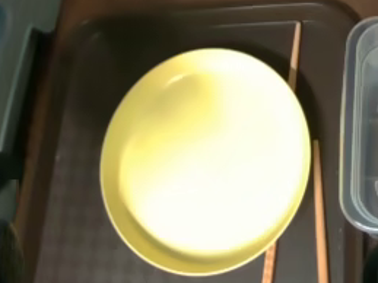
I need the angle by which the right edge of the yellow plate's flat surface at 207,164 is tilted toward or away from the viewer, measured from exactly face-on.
22 deg toward
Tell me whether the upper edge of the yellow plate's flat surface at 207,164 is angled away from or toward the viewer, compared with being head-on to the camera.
Away
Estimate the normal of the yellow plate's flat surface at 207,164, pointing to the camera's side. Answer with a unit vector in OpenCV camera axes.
x=-0.40, y=-0.19, z=-0.90
